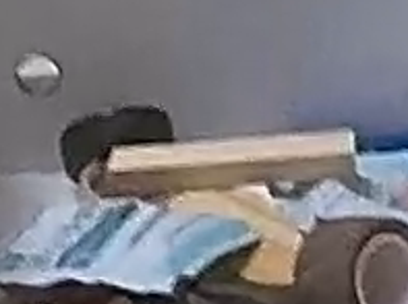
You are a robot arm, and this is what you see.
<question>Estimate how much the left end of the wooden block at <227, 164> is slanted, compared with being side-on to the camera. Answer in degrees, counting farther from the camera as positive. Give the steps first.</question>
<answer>Ends: left <97, 174>; right <356, 153>
Axis, right to left (right, down, forward): x=-0.99, y=0.08, z=0.13
Result: 6</answer>
